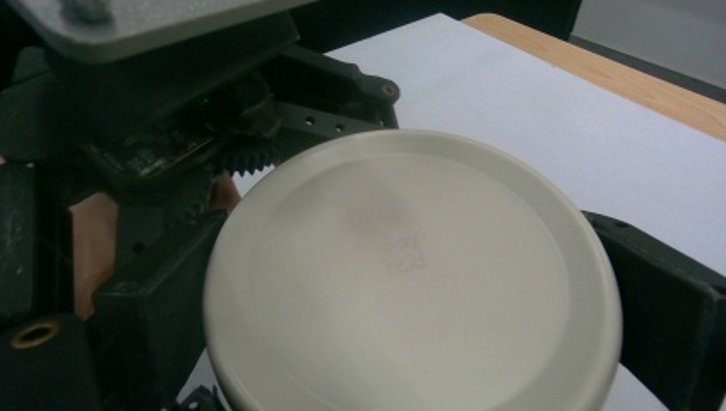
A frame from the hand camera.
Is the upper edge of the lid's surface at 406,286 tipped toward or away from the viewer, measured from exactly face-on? Away
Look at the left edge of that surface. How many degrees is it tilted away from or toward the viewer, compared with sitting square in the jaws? 0 degrees
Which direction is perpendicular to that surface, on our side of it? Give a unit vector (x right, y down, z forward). x=0.02, y=-0.60, z=-0.80
